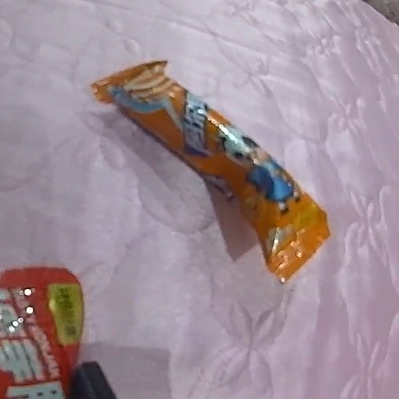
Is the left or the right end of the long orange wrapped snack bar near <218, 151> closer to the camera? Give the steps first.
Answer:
Ends: right <318, 250>; left <105, 66>
Axis, left to right (right, down, forward): x=0.72, y=0.65, z=-0.24
Result: The right end
